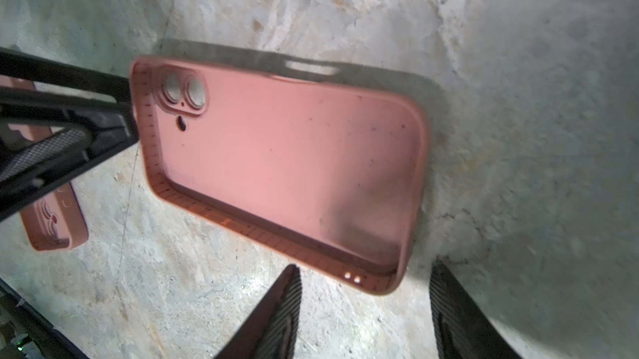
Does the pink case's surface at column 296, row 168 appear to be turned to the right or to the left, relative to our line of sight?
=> To the left.
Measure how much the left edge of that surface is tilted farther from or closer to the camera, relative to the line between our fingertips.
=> 22° farther from the camera.
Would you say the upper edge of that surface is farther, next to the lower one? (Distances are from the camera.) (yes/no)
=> No.
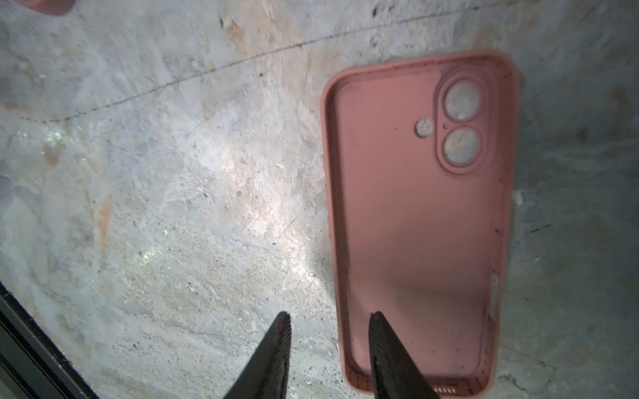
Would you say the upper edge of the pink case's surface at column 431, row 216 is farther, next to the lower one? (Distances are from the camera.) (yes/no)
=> No.
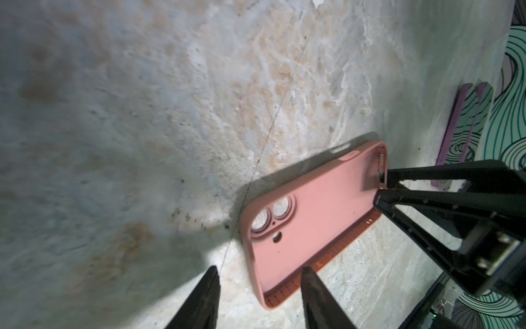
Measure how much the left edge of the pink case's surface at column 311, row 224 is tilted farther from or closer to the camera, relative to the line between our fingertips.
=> 31° closer to the camera.
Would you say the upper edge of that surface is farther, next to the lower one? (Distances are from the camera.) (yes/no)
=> No.
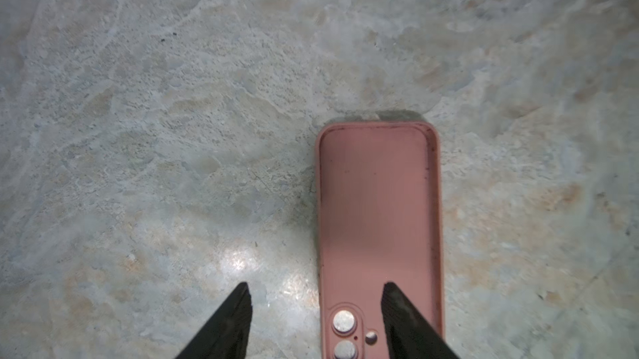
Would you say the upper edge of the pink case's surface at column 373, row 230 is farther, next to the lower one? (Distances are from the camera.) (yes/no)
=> No.
